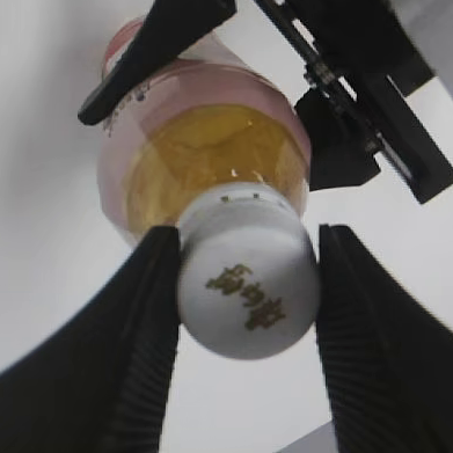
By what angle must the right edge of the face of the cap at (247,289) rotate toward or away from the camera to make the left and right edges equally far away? turn it 7° toward the camera
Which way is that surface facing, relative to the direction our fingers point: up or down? up
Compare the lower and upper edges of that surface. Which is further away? the lower edge
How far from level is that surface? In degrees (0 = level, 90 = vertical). 32°
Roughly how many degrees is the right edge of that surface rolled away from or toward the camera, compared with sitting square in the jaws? 6° away from the camera
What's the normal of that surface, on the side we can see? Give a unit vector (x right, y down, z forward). x=0.08, y=0.29, z=-0.95
